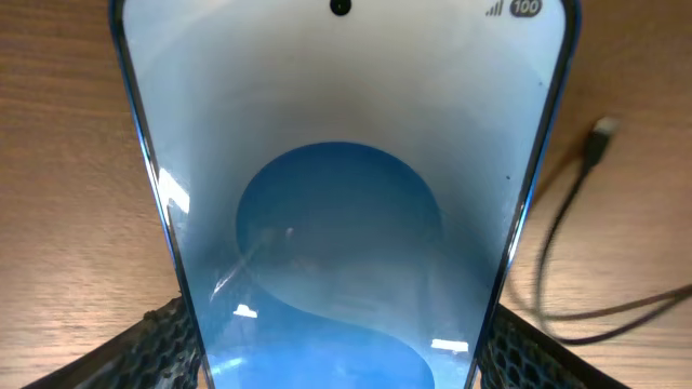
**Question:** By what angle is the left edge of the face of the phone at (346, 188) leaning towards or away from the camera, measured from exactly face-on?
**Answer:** away from the camera by 3 deg

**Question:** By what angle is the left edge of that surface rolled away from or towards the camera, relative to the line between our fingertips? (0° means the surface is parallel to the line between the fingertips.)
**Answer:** away from the camera by 2 deg

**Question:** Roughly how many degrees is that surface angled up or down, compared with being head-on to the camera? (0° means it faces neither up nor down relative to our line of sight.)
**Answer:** down by 24 deg

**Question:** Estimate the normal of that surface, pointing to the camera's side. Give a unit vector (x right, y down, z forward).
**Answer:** (-0.04, 0.43, -0.90)

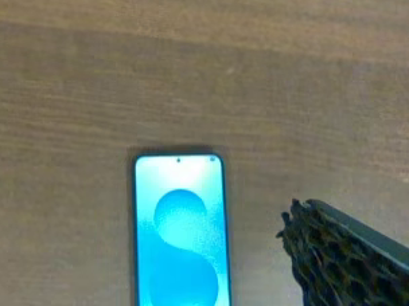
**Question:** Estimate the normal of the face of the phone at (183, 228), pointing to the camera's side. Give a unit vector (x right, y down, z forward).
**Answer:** (0.32, 0.02, -0.95)

